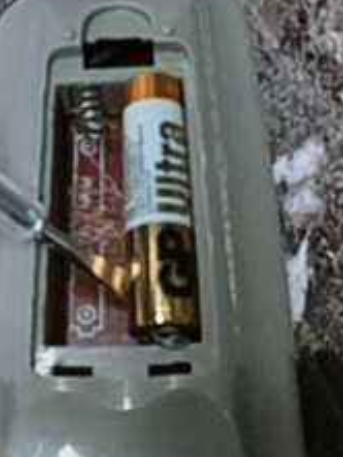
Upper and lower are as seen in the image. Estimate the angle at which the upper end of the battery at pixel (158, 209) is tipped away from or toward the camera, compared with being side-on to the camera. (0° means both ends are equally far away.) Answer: away from the camera by 24°
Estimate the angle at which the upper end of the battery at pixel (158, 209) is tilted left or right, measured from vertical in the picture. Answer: left by 3°
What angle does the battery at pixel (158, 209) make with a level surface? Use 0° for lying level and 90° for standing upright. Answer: 17°
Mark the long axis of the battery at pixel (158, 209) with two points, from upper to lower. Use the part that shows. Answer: (151, 72) and (164, 345)
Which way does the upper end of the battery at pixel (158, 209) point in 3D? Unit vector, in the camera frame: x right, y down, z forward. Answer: (-0.05, -0.93, 0.36)
